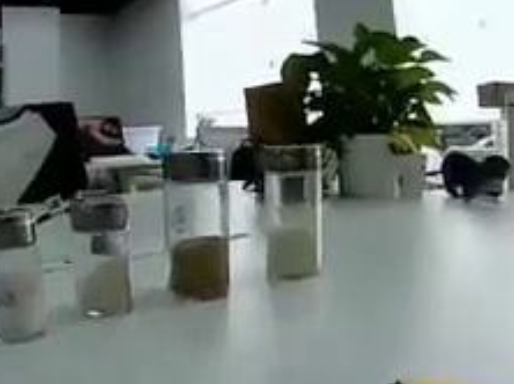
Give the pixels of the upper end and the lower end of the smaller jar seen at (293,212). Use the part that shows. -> (292,145) and (292,278)
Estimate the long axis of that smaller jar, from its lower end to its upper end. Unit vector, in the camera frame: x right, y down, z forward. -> [-0.02, -0.99, -0.13]
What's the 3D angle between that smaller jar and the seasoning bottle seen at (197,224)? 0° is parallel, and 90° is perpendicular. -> 2°
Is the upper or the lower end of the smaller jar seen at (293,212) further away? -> the lower end
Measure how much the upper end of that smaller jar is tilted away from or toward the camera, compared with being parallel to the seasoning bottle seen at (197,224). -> 1° toward the camera
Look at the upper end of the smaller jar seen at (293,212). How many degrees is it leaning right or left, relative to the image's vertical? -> 0°
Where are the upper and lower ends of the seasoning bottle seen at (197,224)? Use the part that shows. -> (193,150) and (199,299)
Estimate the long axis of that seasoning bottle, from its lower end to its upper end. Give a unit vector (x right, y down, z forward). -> [-0.04, -0.99, -0.10]
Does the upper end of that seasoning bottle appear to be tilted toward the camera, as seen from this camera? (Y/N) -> Y
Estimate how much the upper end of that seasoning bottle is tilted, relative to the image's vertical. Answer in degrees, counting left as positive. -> 3
